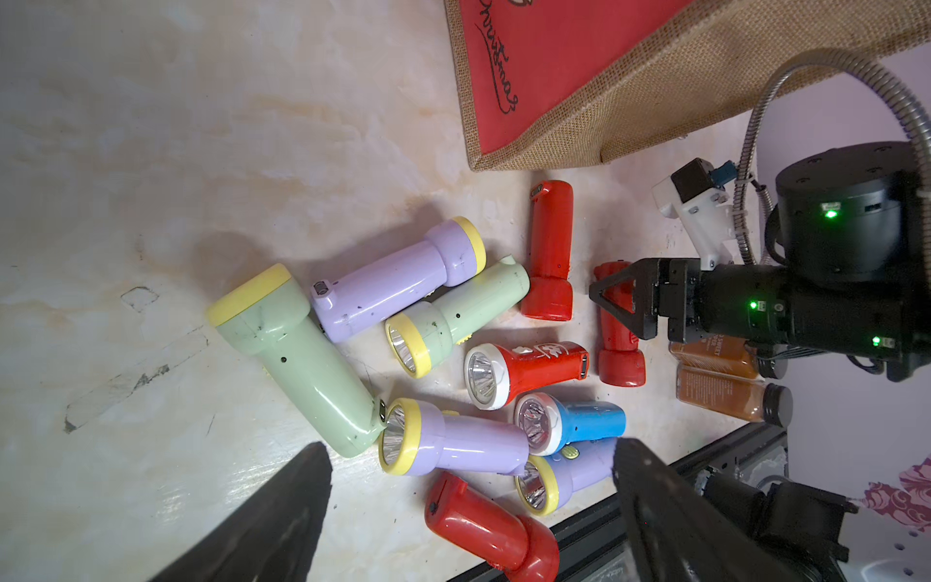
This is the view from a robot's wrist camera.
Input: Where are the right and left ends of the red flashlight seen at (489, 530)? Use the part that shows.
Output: (559, 563) and (426, 500)
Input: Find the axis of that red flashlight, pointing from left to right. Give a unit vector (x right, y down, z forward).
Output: x=0.76, y=0.56, z=0.34
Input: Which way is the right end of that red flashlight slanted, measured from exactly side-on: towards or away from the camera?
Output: away from the camera
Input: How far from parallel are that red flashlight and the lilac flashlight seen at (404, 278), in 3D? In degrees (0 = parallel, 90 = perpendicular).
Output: 61 degrees
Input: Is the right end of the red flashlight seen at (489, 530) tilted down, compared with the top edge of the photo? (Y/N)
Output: Y
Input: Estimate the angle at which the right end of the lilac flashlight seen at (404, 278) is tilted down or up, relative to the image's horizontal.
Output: up by 28 degrees
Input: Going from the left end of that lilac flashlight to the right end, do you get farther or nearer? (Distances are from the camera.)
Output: farther
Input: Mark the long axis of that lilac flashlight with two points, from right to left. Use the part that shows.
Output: (480, 237) and (320, 323)
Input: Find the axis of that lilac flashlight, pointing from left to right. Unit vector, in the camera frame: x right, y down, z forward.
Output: x=0.81, y=-0.45, z=0.37
